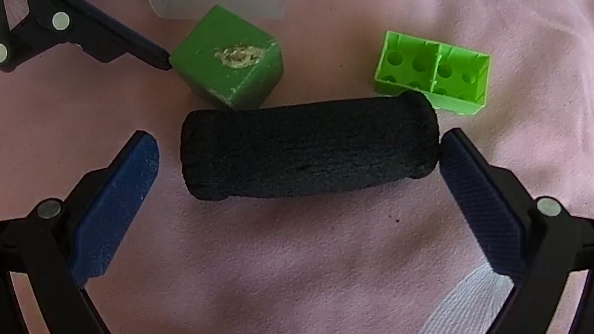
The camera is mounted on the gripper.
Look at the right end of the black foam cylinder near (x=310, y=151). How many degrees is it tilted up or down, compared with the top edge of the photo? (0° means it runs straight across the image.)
up by 4°
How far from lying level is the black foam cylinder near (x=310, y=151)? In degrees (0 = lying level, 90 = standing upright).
2°
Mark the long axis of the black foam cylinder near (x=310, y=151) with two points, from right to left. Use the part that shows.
(x=440, y=137) and (x=180, y=155)
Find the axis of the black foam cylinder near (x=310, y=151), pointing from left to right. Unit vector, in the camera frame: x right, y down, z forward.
x=1.00, y=-0.06, z=-0.03
